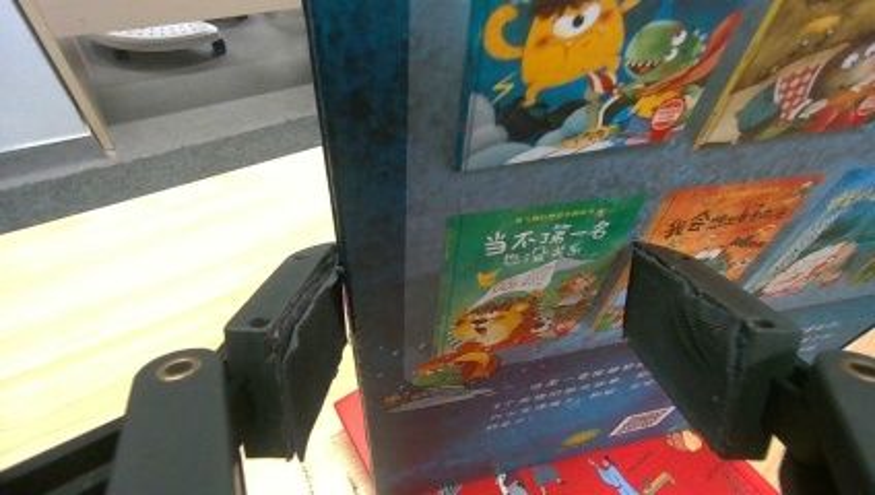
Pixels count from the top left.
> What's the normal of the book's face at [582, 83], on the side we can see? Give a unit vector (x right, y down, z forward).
[0.23, 0.69, -0.69]
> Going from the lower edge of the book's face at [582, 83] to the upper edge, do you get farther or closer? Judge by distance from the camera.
closer
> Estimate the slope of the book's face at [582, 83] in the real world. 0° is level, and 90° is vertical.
86°
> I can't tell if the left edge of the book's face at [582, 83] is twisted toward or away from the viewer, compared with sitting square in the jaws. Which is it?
toward
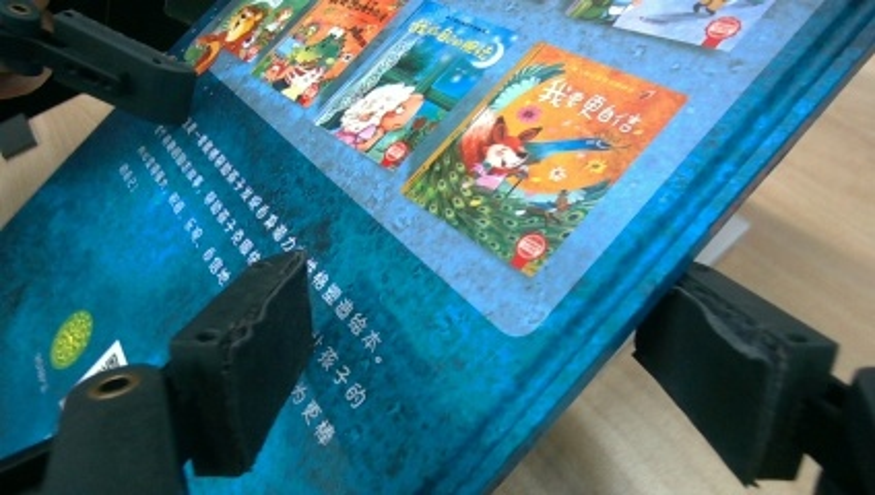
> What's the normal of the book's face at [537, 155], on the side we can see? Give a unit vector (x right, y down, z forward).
[-0.38, -0.40, -0.83]
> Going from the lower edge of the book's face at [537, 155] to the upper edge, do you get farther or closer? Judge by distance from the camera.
farther
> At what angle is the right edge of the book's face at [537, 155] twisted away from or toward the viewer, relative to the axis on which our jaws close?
toward by 23°
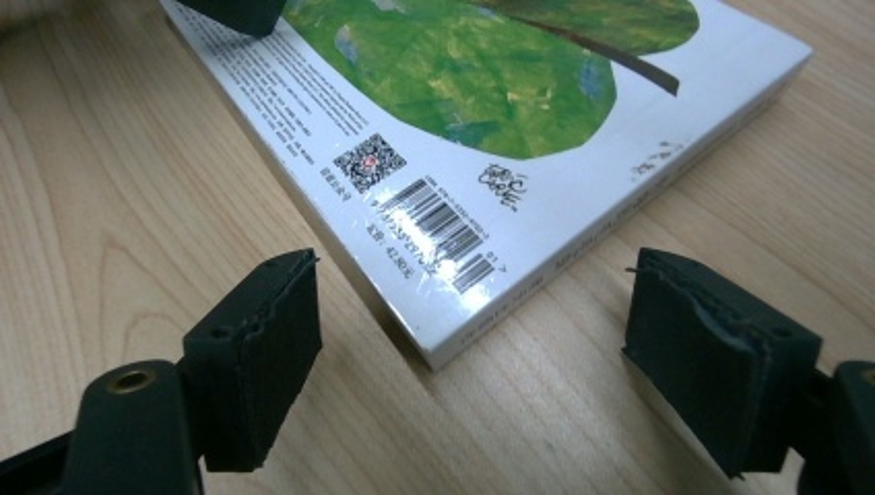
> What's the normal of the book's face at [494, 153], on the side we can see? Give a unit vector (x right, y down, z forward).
[-0.12, -0.46, -0.88]
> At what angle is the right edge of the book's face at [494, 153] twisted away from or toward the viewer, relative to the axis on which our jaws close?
toward by 7°
